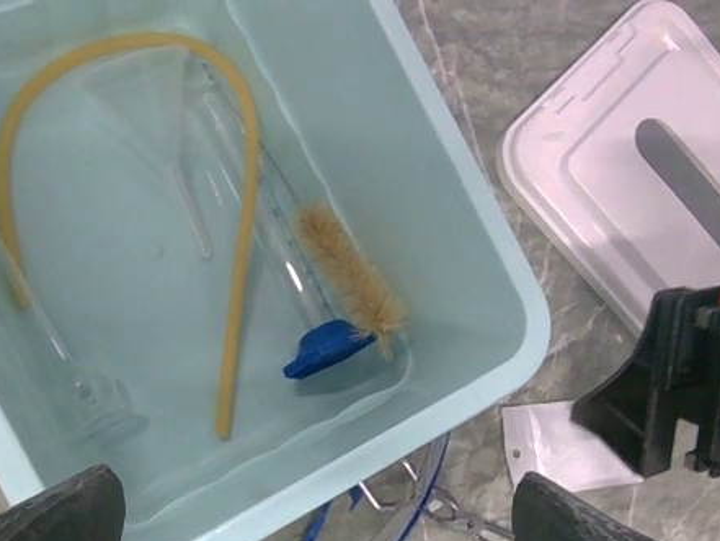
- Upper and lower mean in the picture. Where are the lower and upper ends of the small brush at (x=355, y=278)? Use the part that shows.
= (x=404, y=348) and (x=304, y=207)
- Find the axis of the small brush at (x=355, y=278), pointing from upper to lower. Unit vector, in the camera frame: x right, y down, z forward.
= [0.54, 0.74, -0.40]
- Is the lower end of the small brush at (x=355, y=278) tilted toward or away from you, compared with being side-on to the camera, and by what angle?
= 24° toward
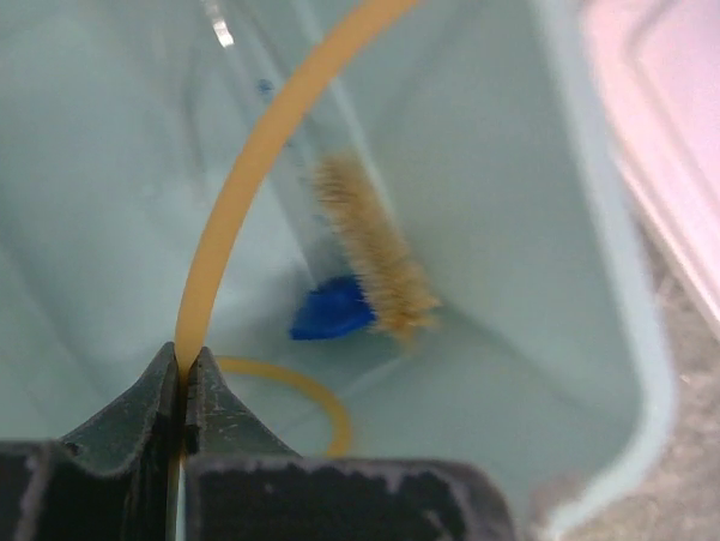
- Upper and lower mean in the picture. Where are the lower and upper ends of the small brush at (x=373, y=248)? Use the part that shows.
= (x=419, y=341) and (x=327, y=157)
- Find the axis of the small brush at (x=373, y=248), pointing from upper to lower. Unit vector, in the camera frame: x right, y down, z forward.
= [0.44, 0.90, 0.06]
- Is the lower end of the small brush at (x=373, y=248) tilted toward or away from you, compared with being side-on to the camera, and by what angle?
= 2° away
